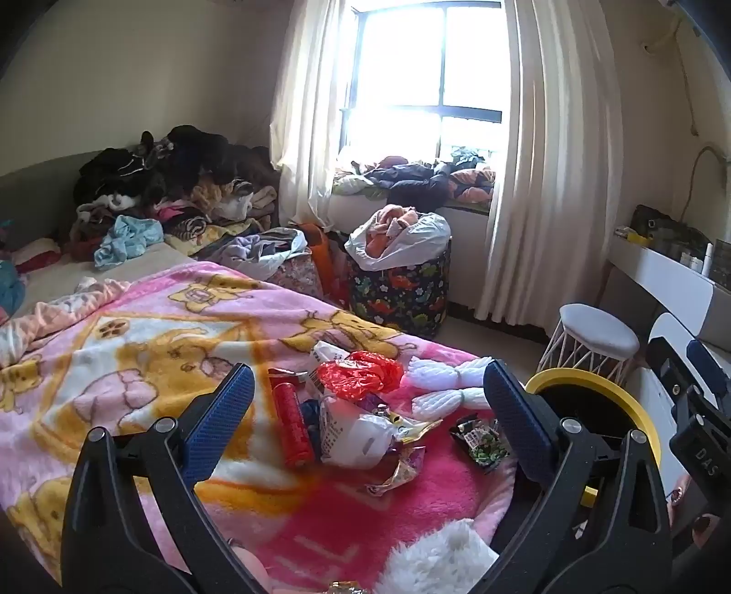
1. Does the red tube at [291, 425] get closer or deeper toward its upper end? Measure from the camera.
deeper
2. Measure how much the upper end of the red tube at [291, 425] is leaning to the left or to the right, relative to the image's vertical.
13° left
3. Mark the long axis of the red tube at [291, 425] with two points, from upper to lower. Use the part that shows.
[282, 383] and [302, 466]
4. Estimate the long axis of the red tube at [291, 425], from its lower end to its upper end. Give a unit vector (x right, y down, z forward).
x=-0.33, y=-0.63, z=0.71
